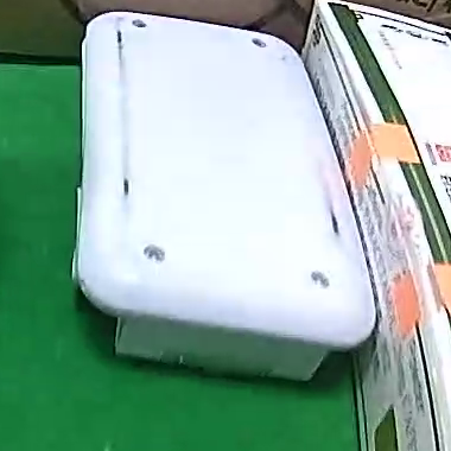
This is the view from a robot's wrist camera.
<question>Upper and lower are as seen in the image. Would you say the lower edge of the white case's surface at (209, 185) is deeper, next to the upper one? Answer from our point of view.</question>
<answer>no</answer>
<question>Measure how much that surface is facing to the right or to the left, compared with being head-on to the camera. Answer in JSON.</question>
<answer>{"direction": "right", "degrees": 13}</answer>
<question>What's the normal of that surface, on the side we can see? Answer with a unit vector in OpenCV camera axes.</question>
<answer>x=0.19, y=-0.64, z=-0.74</answer>
